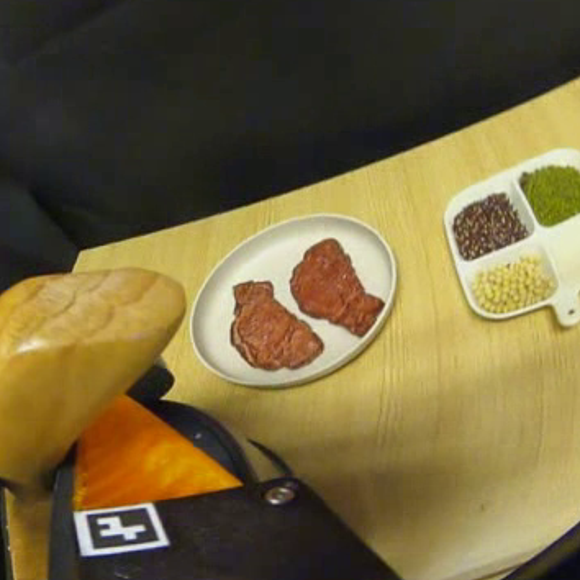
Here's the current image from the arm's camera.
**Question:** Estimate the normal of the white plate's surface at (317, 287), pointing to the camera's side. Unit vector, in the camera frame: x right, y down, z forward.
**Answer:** [-0.32, -0.53, -0.78]

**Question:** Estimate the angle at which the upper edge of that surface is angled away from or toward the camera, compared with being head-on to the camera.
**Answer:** away by 34 degrees

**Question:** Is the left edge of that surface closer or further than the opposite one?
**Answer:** further

